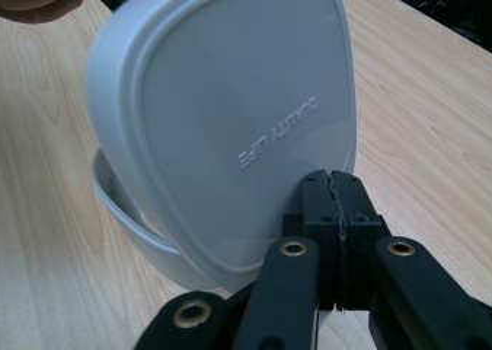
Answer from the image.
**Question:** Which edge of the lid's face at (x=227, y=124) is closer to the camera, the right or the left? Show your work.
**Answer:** Normal (right, down, forward): x=0.64, y=0.23, z=-0.73
Result: left

